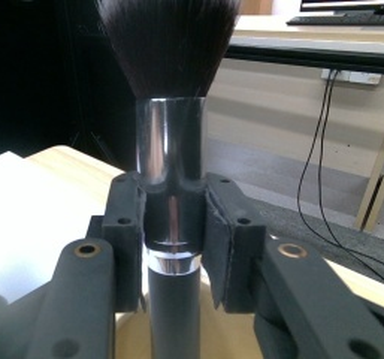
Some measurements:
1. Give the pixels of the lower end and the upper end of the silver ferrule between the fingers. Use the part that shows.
column 178, row 273 and column 170, row 98
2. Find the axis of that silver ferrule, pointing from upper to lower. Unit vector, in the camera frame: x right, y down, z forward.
x=0.03, y=0.95, z=0.33
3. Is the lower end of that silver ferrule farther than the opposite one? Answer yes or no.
Yes
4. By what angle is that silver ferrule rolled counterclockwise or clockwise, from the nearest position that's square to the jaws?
Counterclockwise by 5 degrees
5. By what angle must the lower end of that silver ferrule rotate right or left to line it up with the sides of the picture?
Turn it left by 3 degrees
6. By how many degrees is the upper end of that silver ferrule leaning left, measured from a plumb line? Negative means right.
3
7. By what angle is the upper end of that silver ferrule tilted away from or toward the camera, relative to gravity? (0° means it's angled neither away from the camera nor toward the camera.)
Away by 14 degrees
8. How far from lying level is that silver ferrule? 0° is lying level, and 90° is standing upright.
76 degrees
